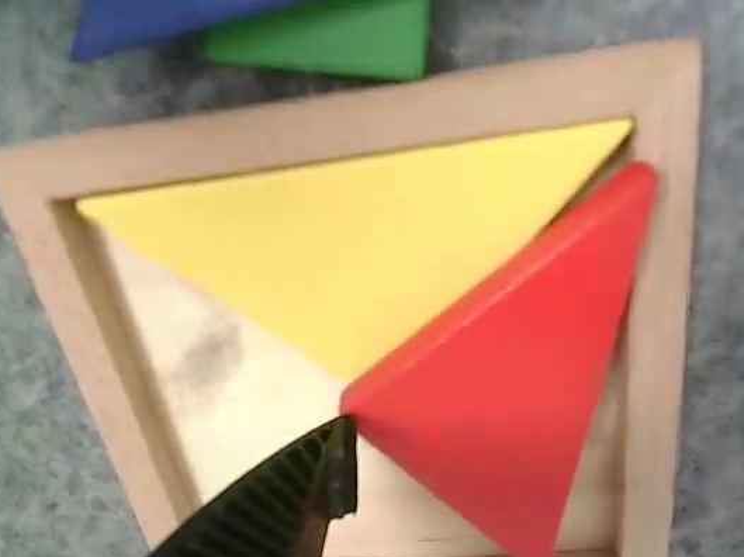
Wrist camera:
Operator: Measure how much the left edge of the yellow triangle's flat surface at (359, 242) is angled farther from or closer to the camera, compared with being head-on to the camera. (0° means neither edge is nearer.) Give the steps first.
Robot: Normal (right, down, forward): x=-0.03, y=0.40, z=-0.92
Result: farther by 3 degrees
